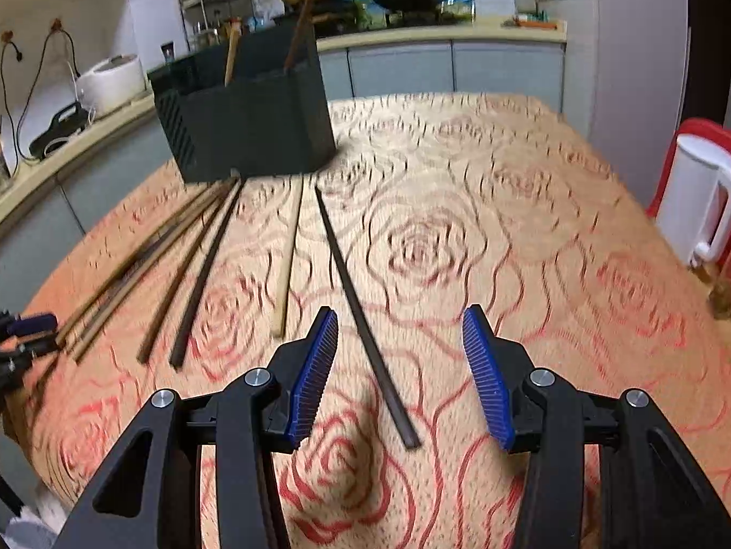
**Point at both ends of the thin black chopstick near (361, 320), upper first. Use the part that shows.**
(314, 187) and (414, 449)

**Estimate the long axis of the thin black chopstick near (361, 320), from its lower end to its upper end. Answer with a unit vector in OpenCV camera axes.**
x=-0.27, y=-0.62, z=0.73

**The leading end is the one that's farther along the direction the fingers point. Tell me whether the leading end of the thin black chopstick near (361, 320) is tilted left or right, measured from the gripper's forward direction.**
Left

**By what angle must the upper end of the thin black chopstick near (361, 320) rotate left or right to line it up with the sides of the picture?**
Turn it right by 21°

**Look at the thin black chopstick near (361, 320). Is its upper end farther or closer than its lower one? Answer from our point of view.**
Farther

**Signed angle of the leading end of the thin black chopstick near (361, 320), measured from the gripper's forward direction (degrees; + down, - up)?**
-20

